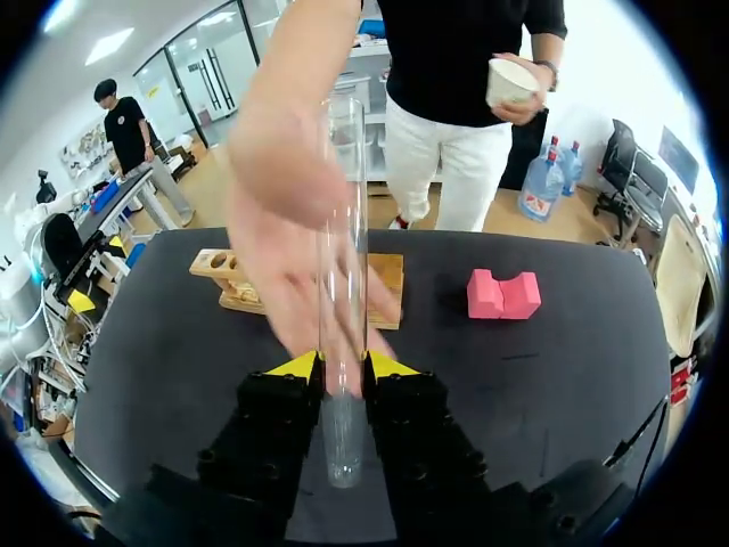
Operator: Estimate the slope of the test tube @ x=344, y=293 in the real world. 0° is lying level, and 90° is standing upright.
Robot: 32°.
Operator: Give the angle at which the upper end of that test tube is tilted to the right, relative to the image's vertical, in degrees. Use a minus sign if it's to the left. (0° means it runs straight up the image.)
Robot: 2
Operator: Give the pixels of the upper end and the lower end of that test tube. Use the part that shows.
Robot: x=351, y=96 and x=340, y=487
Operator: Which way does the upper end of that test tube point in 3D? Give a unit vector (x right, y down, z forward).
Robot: [0.02, -1.00, 0.06]
